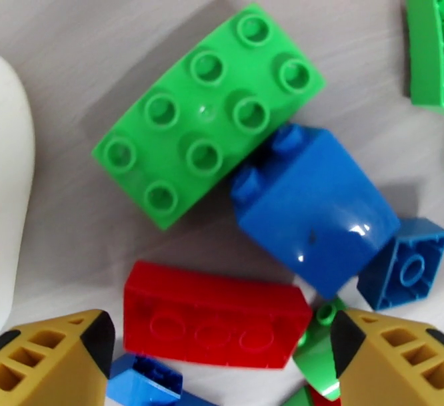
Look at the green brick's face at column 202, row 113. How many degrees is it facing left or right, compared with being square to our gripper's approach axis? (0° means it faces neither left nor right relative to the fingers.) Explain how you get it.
Normal (right, down, forward): x=0.07, y=0.30, z=-0.95
Fingers: x=-0.03, y=-0.48, z=0.88
Result: 2° right
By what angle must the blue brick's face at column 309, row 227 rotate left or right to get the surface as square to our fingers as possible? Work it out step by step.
Normal (right, down, forward): x=0.05, y=0.29, z=-0.96
Fingers: x=-0.03, y=-0.48, z=0.88
Result: turn it 1° left
